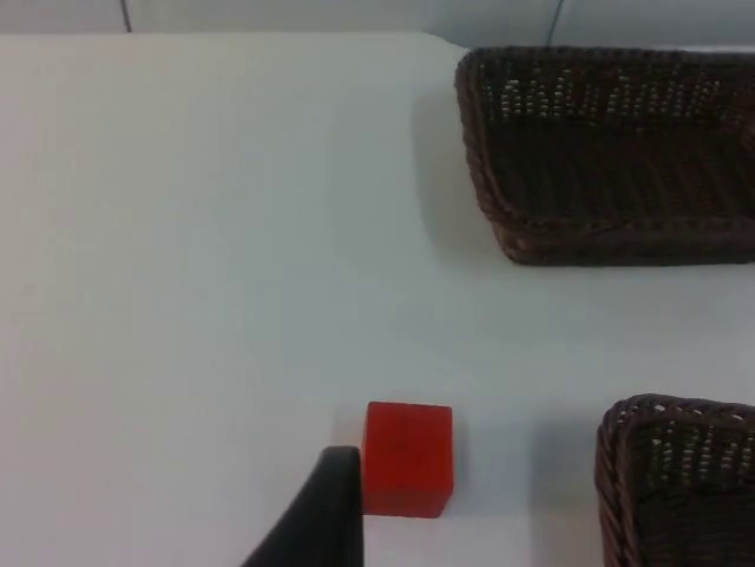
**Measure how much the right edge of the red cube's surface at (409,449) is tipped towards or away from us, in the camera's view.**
Away by 5°

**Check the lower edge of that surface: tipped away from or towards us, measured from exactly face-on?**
Towards

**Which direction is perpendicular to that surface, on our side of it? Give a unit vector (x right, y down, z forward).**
(0.04, -0.58, -0.82)

